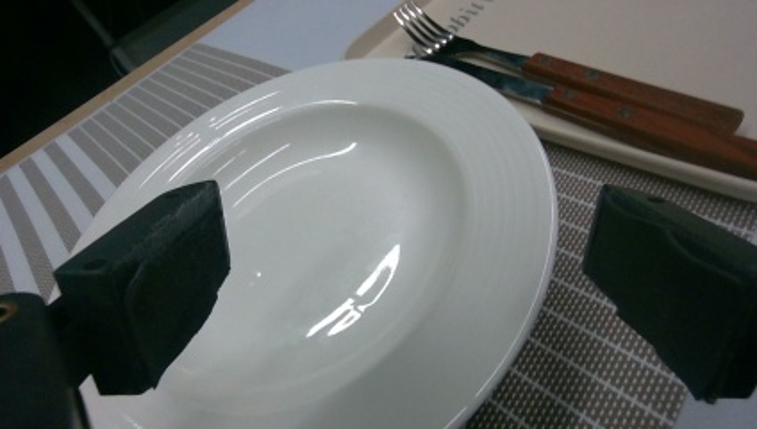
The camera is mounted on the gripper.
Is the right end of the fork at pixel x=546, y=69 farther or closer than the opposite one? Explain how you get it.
Ends: right x=741, y=120; left x=390, y=27
Axis, left to right (right, down, forward): x=0.57, y=0.48, z=-0.67
Result: closer

